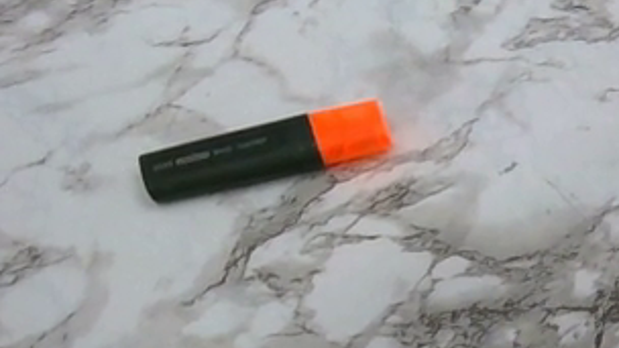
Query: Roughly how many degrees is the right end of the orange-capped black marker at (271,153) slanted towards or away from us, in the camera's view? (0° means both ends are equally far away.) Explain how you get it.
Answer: Ends: right (386,125); left (144,183)
Axis, left to right (right, down, forward): [0.96, -0.29, -0.05]
Result: Towards by 5°
